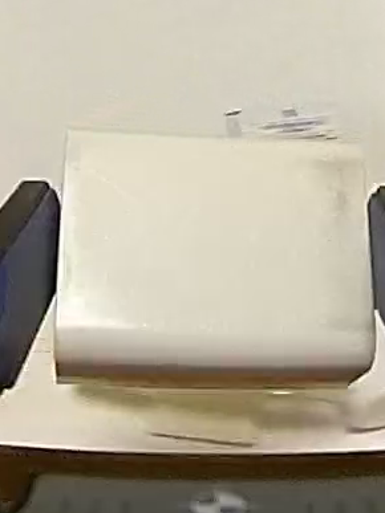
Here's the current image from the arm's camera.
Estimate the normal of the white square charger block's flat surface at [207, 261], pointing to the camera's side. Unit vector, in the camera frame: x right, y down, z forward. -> x=0.06, y=-0.43, z=-0.90
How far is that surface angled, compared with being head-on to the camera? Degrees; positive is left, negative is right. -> -5
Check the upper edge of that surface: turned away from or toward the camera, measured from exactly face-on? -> Away from the camera
